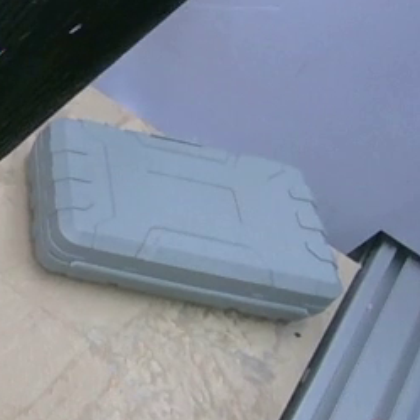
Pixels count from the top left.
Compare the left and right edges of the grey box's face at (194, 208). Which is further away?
right

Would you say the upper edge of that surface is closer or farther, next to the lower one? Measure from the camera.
farther

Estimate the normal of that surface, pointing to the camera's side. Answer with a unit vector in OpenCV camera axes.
(0.52, -0.56, -0.65)

